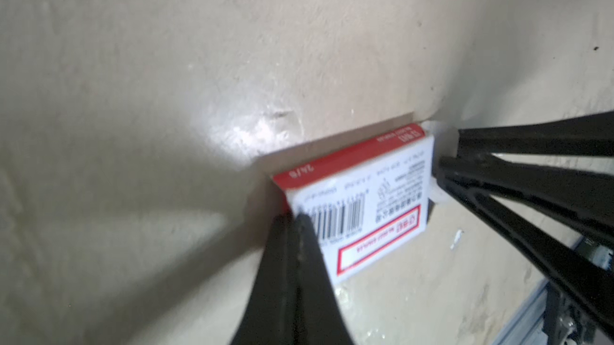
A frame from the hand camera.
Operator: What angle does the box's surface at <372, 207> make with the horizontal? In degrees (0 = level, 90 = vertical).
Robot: 2 degrees
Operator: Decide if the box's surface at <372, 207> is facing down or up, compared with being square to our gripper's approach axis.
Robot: Up
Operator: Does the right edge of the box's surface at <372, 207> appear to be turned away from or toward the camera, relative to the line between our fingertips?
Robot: Away from the camera
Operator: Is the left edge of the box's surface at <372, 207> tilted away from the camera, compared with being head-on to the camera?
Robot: No
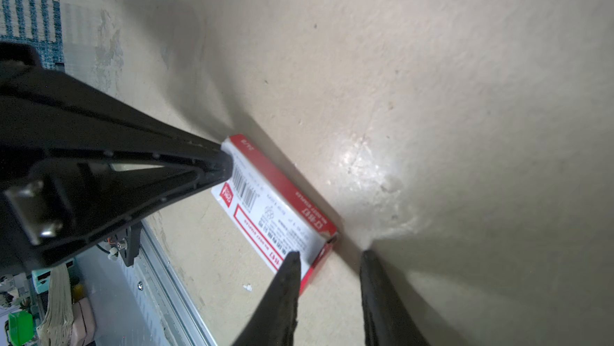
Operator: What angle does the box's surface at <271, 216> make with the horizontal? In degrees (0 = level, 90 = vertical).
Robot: 5 degrees
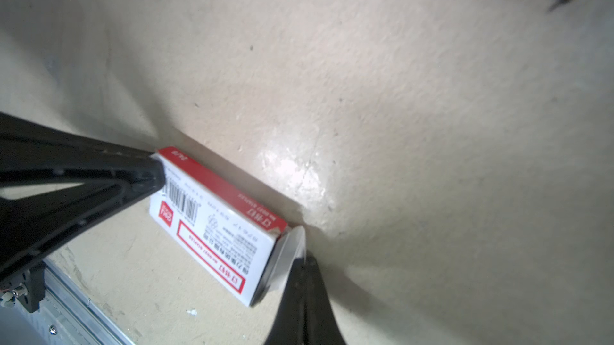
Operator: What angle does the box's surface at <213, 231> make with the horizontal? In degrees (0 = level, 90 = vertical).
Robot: 5 degrees
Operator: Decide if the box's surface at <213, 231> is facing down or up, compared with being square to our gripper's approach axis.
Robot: Up
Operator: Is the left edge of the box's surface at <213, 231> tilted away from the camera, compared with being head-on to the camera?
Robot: Yes
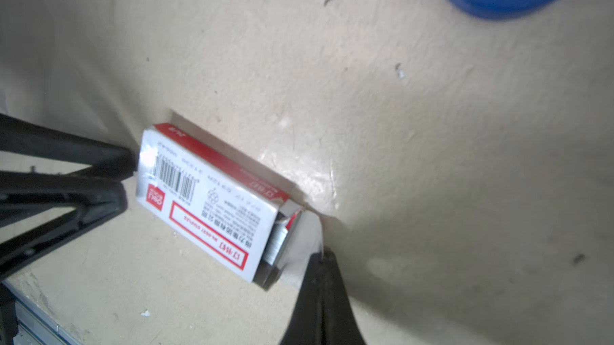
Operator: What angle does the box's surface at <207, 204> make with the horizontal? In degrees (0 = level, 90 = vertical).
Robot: 3 degrees
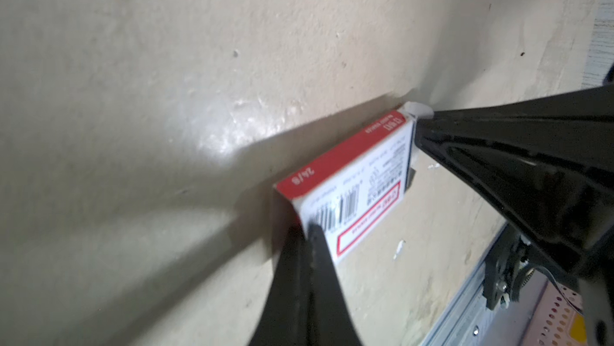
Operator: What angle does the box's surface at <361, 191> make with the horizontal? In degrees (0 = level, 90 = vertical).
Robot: 4 degrees
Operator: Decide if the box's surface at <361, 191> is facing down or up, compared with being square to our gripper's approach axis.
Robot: Up
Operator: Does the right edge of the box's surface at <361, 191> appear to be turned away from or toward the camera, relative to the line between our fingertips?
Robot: Away from the camera
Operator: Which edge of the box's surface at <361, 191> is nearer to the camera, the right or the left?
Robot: The left edge
